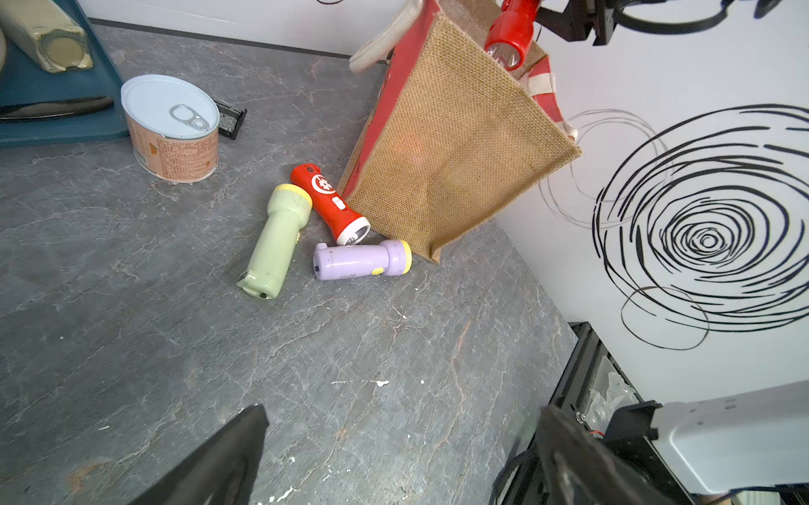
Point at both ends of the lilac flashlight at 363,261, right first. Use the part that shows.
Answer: 411,256 and 313,265
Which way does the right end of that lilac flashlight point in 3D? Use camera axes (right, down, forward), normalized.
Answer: (0.84, -0.07, 0.54)
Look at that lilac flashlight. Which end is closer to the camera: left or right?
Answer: the left end
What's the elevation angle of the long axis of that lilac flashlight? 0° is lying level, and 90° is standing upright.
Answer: 4 degrees
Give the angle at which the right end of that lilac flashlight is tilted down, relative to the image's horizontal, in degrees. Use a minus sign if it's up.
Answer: -5
